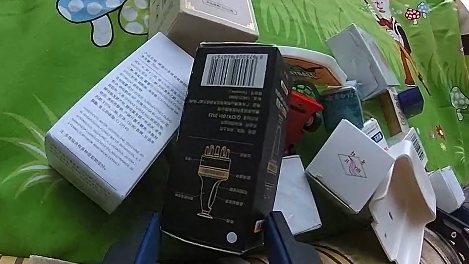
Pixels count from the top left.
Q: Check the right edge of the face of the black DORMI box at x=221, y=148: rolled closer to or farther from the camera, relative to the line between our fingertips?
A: closer
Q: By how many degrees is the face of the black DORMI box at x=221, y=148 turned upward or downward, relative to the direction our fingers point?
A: up by 31°
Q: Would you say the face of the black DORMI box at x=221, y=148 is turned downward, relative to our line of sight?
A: no
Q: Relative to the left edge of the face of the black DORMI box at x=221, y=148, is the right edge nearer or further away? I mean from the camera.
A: nearer
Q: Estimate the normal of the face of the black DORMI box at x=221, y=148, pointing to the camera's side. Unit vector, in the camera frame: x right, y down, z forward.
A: [-0.26, -0.28, -0.93]
